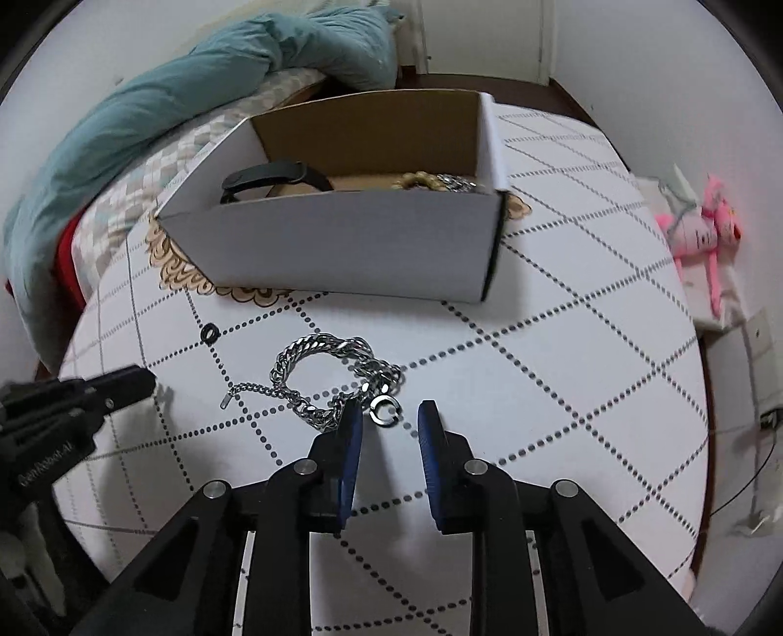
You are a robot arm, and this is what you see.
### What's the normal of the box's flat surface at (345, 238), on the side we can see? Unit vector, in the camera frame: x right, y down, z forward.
[-0.17, 0.87, -0.46]

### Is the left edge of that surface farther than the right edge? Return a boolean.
true

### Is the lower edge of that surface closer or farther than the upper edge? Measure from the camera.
farther

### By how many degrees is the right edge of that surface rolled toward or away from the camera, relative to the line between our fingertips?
toward by 10 deg

